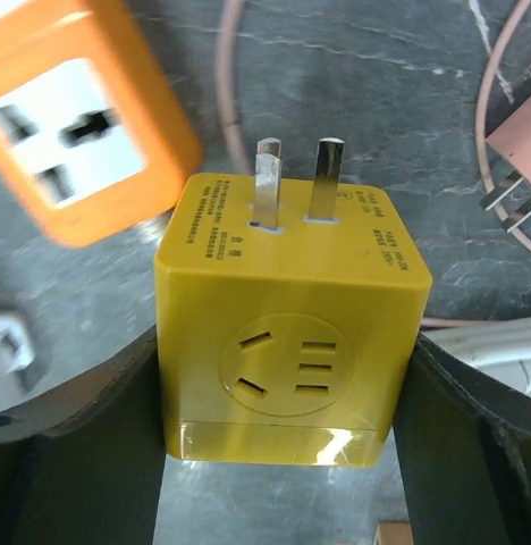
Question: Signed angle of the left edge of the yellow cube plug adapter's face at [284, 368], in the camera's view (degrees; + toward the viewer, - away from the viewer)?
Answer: 2

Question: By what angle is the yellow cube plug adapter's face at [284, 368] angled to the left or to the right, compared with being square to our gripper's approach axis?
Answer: to the right by 2 deg

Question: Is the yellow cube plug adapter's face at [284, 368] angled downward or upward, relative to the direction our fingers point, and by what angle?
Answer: upward by 23 deg

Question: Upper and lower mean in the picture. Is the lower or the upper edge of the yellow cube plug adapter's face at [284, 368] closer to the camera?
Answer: the upper edge

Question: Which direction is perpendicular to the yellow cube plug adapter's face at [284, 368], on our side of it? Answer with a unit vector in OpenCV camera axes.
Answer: (-0.01, 0.46, -0.89)

